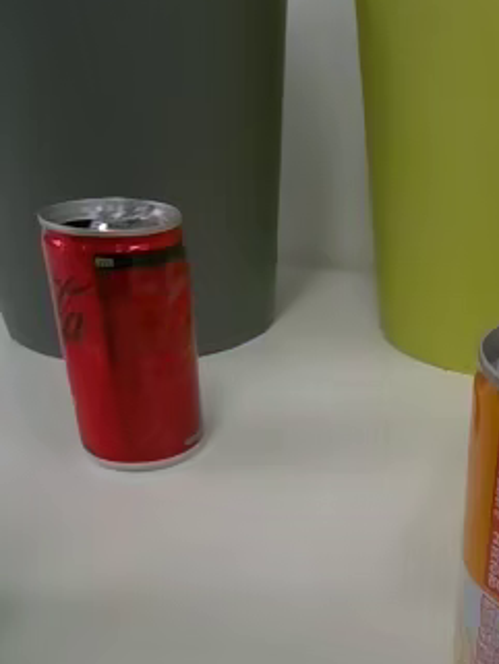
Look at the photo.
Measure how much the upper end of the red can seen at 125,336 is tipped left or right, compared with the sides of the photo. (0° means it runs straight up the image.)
left by 7°
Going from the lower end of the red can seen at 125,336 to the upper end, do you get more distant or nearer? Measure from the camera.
nearer
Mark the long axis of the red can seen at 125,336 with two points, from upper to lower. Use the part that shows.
107,197 and 141,466
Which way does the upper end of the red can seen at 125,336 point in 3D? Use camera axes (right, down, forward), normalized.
[-0.02, -0.93, -0.36]
